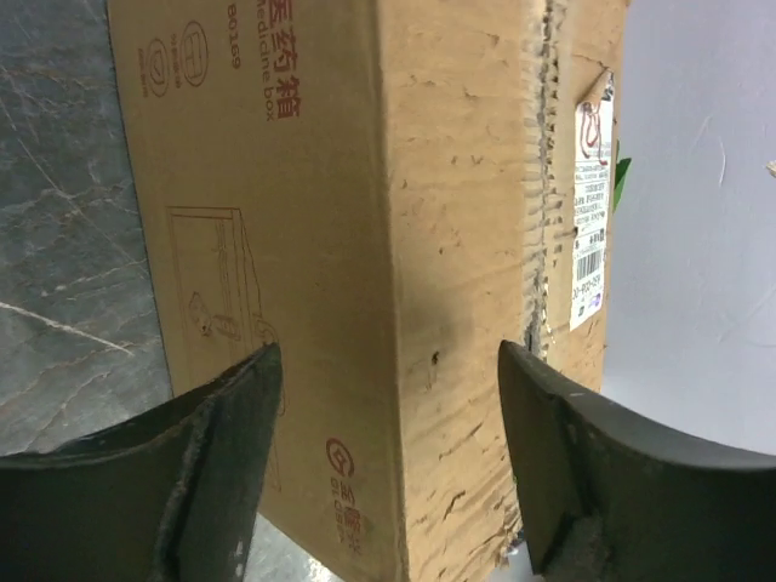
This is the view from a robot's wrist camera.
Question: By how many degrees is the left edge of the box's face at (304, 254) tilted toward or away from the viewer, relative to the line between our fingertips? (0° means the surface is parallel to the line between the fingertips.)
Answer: 42° away

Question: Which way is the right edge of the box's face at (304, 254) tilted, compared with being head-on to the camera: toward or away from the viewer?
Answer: Toward

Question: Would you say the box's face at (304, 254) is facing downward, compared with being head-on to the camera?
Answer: Yes

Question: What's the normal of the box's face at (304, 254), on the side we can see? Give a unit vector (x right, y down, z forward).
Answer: [-0.68, 0.22, -0.70]

